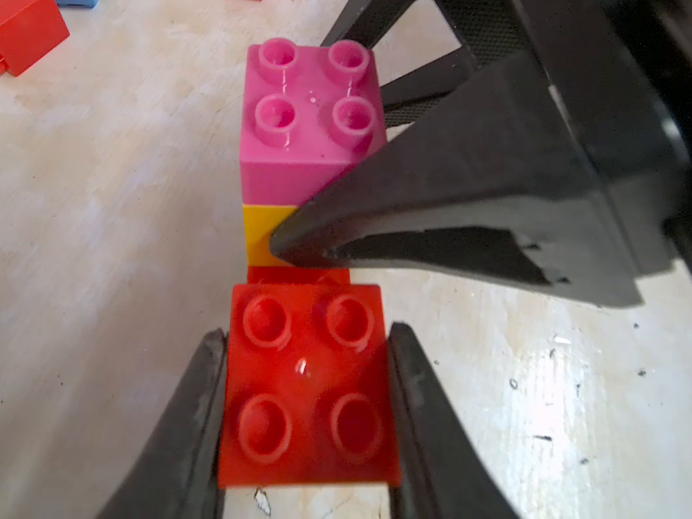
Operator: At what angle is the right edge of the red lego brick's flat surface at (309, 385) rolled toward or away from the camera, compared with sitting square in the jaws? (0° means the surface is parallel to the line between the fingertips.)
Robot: Away from the camera by 3°
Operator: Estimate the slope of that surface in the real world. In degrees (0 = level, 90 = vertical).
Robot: 5°
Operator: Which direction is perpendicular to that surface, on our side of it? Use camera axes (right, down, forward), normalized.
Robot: (0.14, -0.28, -0.95)
